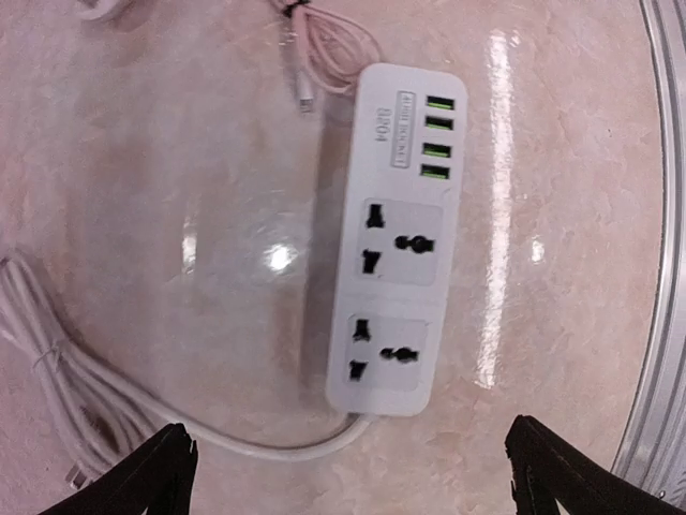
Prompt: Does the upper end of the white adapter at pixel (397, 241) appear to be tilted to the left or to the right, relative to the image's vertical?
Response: to the right

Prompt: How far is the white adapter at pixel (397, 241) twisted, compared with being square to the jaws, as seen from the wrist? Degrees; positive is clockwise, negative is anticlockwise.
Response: 10

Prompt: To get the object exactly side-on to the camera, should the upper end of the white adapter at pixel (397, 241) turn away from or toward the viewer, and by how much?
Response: turn it 1° away from the viewer

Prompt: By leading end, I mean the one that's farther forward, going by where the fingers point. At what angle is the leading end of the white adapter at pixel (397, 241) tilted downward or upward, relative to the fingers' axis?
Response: 68° upward

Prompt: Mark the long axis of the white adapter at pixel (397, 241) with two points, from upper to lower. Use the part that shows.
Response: (420, 67) and (367, 414)

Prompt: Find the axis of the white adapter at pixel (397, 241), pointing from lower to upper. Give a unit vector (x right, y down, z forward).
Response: (0.15, -0.99, -0.07)

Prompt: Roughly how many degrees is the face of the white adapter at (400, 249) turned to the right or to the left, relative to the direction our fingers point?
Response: 1° to the left

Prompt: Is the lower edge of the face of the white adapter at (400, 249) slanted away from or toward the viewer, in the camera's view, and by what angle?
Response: 3° away from the viewer

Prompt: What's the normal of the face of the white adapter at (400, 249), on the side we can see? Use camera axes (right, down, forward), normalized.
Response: (-0.02, 0.07, -1.00)

